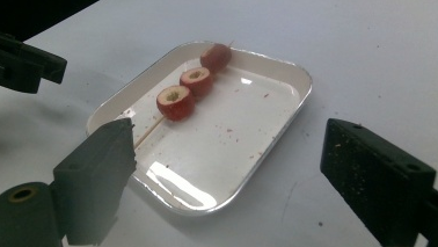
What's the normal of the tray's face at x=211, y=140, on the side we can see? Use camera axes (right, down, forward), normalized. [-0.17, -0.65, -0.74]
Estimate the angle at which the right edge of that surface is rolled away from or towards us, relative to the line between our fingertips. towards us by 12°
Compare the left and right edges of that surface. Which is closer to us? the right edge
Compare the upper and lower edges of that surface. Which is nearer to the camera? the lower edge
